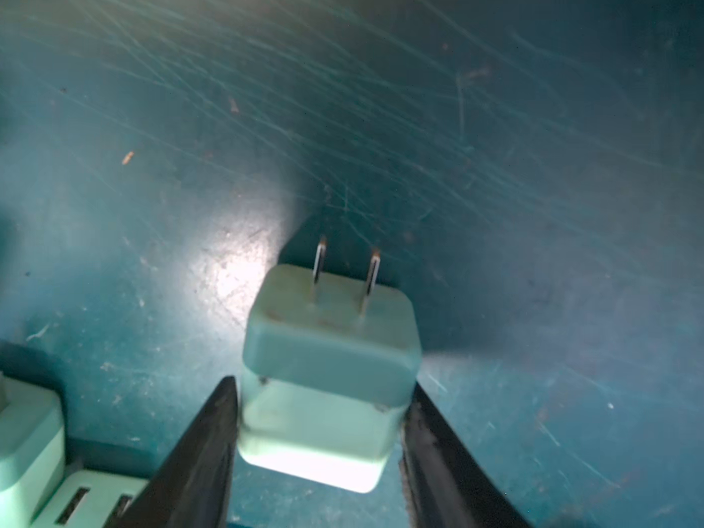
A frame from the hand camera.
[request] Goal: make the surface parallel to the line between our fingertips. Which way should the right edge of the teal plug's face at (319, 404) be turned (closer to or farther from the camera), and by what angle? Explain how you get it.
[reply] Normal (right, down, forward): [0.03, 0.36, -0.93]
Line between the fingertips: [0.99, 0.00, 0.12]
Result: Turn it farther from the camera by 5 deg
